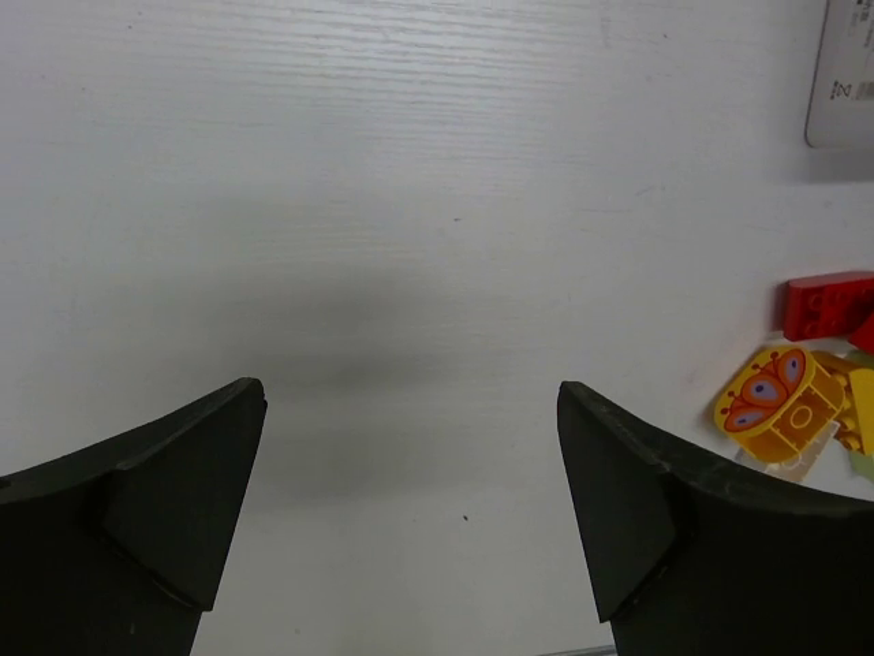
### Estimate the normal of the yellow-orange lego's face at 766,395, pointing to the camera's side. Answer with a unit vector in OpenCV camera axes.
x=-0.77, y=-0.56, z=-0.32

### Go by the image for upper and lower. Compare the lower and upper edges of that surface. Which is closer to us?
the lower edge

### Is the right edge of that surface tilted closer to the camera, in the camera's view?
yes

